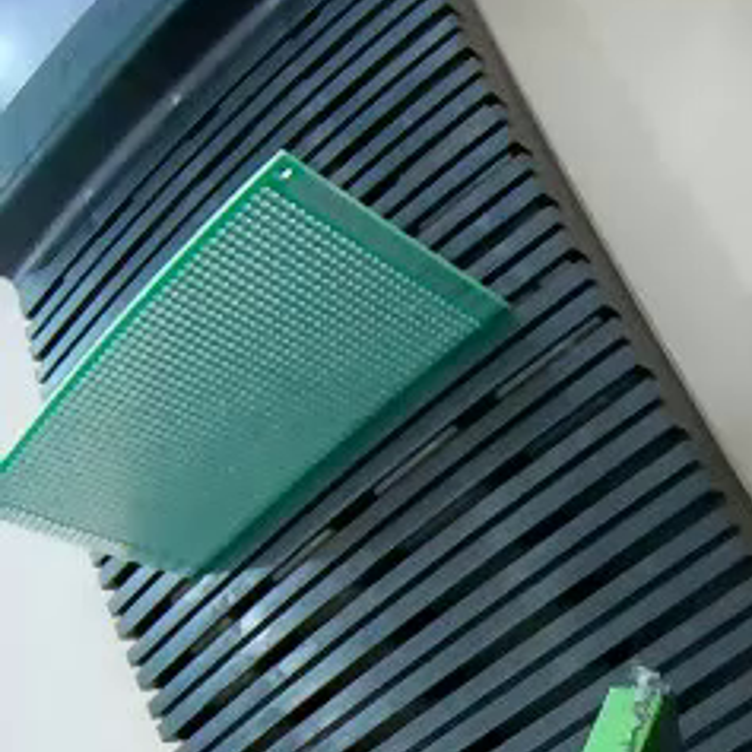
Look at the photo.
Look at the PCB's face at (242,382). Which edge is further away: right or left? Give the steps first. Normal (right, down, forward): [0.25, 0.77, -0.59]
Result: right
